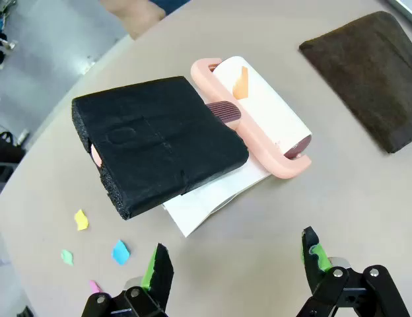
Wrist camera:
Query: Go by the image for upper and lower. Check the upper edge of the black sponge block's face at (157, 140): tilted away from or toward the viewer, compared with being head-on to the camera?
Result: away from the viewer
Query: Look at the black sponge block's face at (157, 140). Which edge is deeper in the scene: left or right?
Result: the right edge
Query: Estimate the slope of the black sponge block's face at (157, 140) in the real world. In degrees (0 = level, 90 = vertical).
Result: 40 degrees
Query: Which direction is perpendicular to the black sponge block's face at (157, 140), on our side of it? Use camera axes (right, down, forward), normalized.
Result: x=0.37, y=-0.52, z=-0.77
